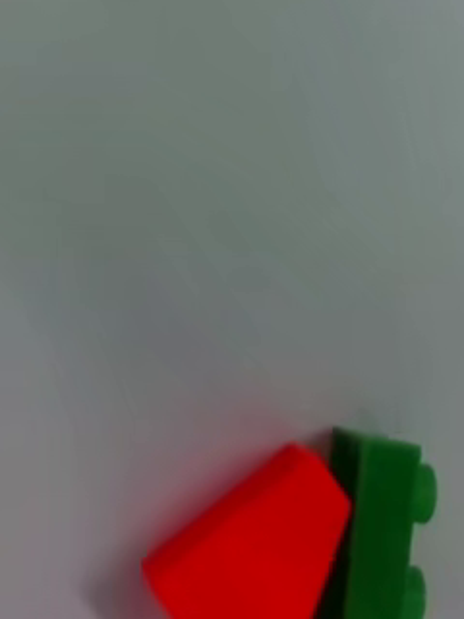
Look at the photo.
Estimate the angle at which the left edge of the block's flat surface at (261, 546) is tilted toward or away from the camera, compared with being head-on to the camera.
7° toward the camera
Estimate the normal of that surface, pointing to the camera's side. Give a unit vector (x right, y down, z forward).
[0.09, -0.03, -1.00]
